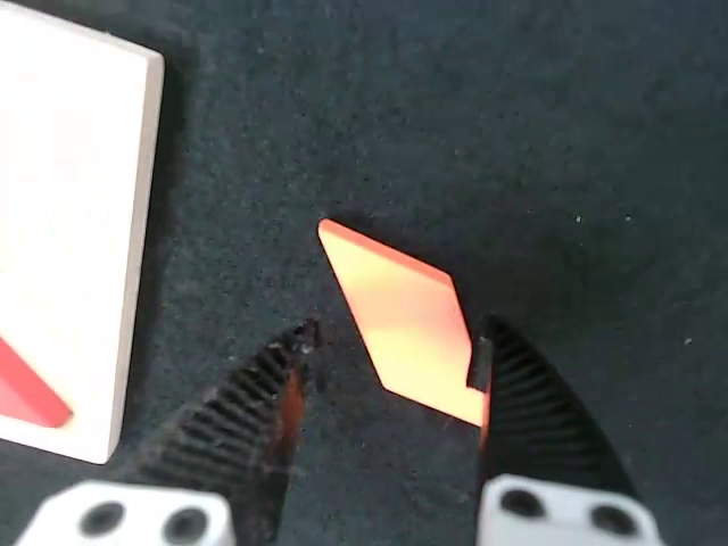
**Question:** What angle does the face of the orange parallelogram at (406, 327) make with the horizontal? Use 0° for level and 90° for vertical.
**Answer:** 3 degrees

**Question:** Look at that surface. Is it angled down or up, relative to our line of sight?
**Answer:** down

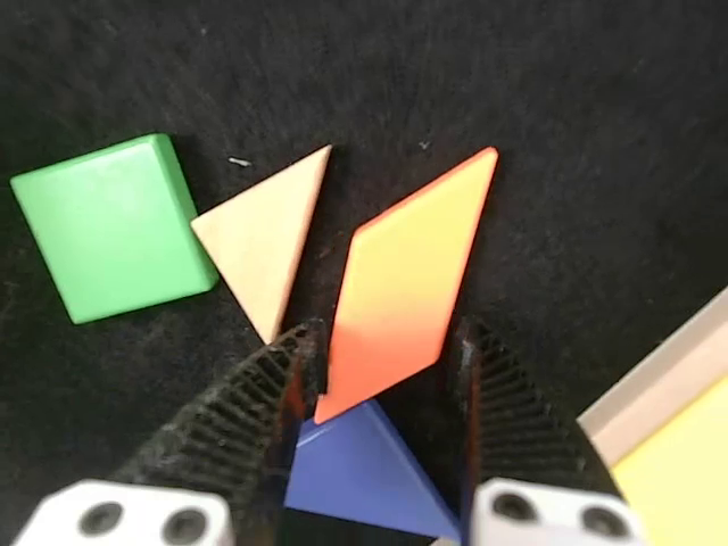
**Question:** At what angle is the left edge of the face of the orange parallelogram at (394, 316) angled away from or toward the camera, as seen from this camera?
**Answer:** toward the camera by 5 degrees

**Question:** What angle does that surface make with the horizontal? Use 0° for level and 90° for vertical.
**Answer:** 4 degrees

